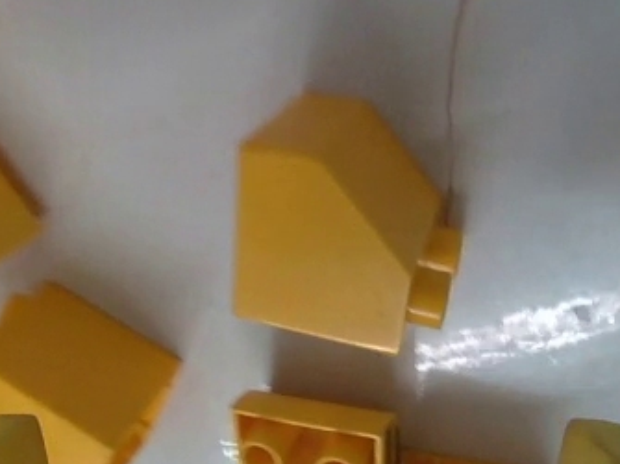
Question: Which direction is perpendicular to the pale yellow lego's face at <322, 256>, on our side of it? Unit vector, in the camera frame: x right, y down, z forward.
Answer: (-0.29, 0.41, -0.86)

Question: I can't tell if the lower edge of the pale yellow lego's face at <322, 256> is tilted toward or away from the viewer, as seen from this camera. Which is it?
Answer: Away.

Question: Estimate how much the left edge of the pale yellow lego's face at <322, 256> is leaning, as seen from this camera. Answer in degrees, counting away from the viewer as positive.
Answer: 18

